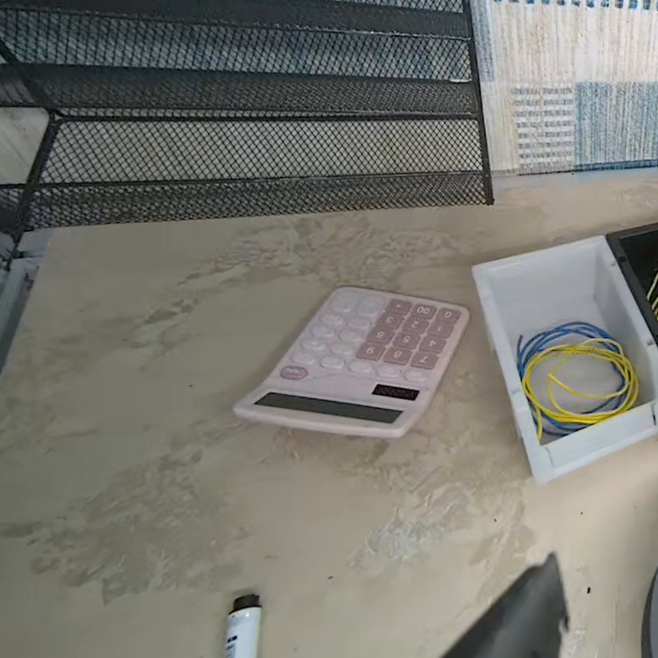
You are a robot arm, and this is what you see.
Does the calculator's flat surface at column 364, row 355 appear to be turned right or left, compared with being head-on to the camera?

left

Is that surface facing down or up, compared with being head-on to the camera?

up

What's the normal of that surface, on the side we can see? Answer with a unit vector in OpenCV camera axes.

(-0.20, -0.68, -0.71)

